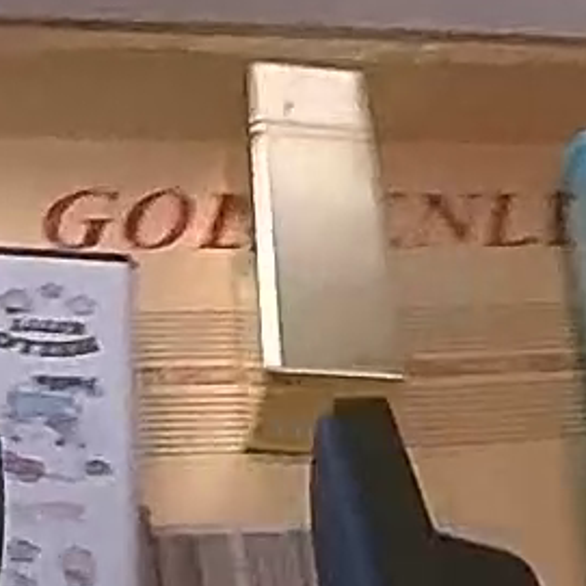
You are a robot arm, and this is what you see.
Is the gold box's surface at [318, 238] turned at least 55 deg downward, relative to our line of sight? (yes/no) no
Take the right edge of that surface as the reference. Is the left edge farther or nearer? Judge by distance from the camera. nearer
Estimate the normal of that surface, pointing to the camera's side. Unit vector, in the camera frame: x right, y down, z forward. [0.20, -0.62, -0.76]
